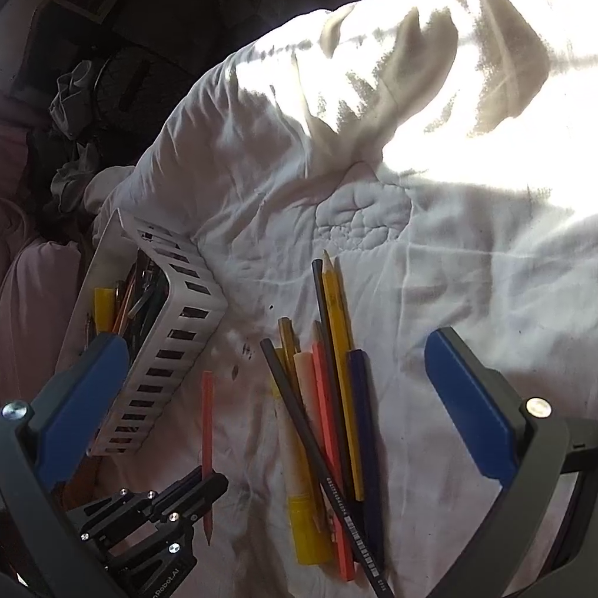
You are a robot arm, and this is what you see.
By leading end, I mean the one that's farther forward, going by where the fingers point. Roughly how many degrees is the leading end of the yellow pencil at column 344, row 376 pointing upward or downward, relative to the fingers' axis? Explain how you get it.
Ends: upper column 327, row 250; lower column 358, row 501
Axis, lower to upper (right, down, forward): (-0.11, -0.96, 0.25)
Fingers: (-0.05, -0.44, 0.90)
Result: up by 49 degrees
